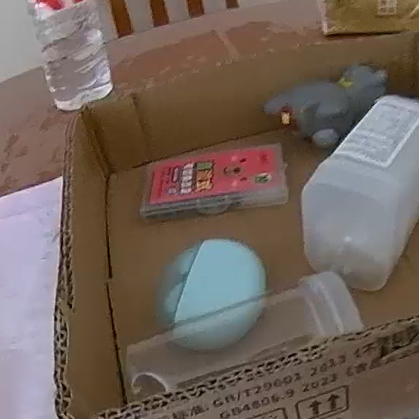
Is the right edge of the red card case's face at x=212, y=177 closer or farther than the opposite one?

closer

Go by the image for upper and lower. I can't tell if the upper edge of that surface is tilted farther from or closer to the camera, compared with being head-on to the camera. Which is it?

farther

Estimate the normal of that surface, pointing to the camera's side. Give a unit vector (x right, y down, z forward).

x=-0.17, y=-0.78, z=-0.61

